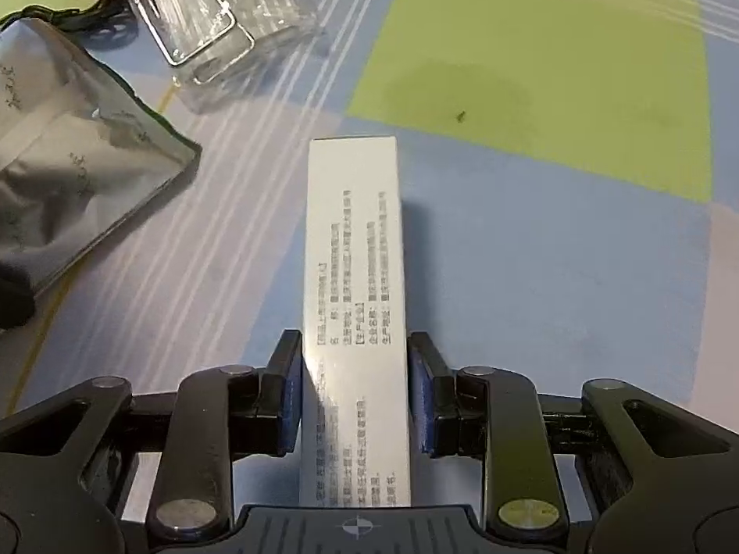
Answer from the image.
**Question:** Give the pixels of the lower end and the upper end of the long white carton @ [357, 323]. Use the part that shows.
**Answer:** [361, 508] and [352, 137]

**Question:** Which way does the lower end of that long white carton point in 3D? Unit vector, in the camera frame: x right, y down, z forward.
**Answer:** (0.03, 0.95, -0.32)

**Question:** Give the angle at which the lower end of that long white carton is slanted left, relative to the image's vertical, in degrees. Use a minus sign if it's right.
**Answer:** -1

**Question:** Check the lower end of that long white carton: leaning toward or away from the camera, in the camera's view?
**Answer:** Toward the camera

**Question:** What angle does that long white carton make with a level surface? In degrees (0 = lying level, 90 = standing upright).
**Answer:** 1°

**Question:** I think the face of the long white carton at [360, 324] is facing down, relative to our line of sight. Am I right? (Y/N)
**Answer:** N

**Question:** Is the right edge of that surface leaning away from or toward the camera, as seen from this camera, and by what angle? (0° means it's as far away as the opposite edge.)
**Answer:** Toward the camera by 2°

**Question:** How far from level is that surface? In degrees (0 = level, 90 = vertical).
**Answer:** 2°

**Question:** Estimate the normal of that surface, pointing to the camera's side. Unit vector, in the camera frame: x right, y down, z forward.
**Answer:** (-0.02, -0.32, -0.95)

